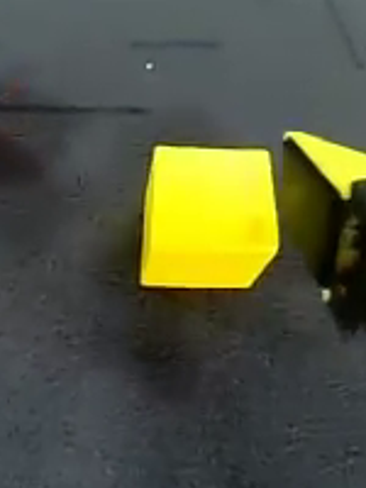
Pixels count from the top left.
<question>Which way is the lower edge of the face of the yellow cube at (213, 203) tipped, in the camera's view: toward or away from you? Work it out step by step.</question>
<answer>Normal (right, down, forward): [0.10, -0.33, -0.94]
Result: Toward</answer>
